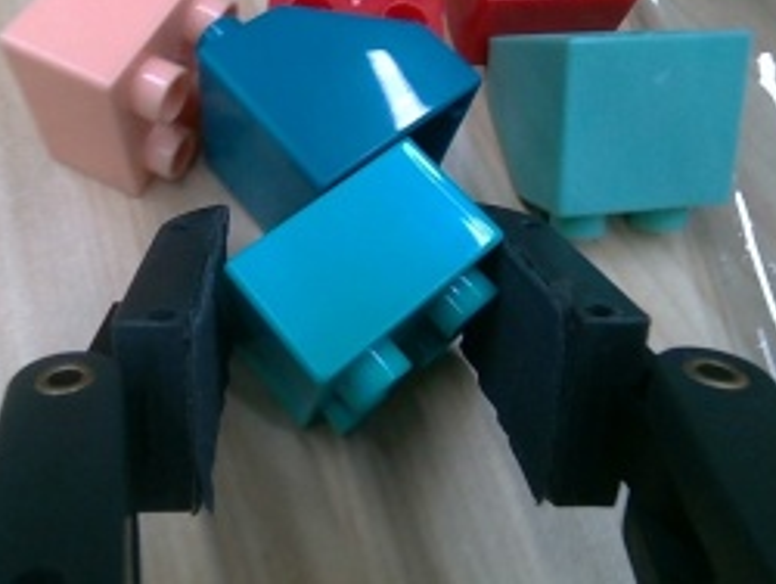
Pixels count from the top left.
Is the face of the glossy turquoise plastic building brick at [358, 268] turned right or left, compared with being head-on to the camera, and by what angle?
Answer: 8° right
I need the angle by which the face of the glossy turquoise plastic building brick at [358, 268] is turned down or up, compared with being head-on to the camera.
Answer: 16° up
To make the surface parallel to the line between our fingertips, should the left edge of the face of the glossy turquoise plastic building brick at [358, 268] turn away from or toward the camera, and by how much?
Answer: turn it 2° away from the camera
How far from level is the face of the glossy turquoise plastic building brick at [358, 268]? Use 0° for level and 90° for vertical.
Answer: 6°
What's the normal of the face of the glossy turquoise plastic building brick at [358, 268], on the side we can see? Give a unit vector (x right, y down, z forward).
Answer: [0.17, -0.24, -0.96]
